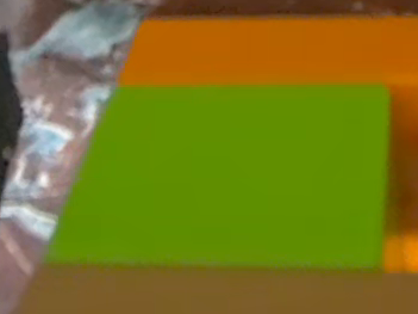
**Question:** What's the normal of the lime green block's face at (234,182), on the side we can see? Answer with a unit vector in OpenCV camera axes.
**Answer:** [-0.09, -0.68, -0.72]

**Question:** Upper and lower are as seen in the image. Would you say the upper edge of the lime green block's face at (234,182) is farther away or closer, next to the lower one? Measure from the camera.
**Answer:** farther away

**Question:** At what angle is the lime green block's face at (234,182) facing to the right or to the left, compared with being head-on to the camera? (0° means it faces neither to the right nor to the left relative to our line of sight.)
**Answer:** left by 6 degrees

